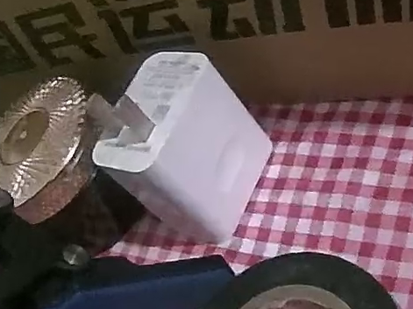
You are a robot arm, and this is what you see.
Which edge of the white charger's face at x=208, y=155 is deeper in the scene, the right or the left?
Right
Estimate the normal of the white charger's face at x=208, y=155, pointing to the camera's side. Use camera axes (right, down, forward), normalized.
[0.74, 0.12, -0.66]
